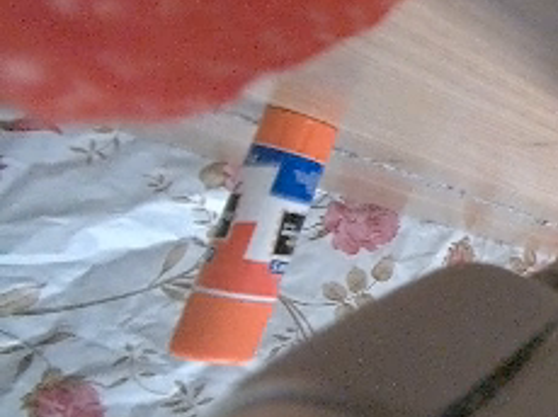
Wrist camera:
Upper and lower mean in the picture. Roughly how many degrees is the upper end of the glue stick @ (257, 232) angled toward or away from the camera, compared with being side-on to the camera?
0 degrees.
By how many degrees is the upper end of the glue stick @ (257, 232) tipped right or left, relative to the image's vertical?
22 degrees right.
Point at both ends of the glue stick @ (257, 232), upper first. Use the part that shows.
(304, 115) and (205, 361)
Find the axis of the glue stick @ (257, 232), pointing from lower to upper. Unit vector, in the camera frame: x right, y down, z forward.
(0.30, -0.95, 0.03)
